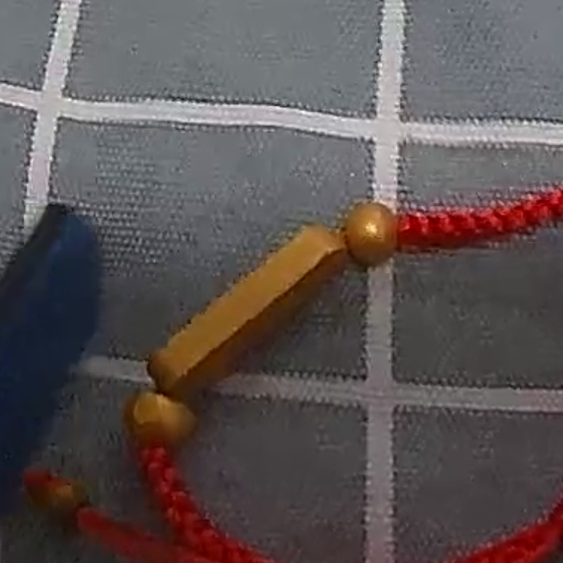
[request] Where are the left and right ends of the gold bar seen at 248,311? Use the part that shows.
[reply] 158,388 and 337,232
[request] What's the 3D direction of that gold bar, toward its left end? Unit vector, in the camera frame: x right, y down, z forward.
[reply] (-0.74, 0.66, -0.12)
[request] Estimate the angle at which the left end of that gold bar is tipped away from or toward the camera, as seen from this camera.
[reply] 4 degrees toward
